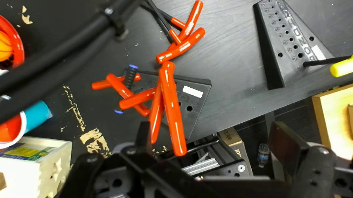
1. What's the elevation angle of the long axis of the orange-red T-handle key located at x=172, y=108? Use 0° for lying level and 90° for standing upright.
3 degrees
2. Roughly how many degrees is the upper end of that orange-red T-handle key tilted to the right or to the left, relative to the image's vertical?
12 degrees to the left
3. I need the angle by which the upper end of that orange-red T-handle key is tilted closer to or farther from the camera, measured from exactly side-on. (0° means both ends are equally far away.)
4 degrees closer to the camera
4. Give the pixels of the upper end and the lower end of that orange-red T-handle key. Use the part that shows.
x=162, y=62 and x=181, y=155
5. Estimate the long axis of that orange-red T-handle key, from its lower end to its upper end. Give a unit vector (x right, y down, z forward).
(-0.20, -0.98, -0.03)
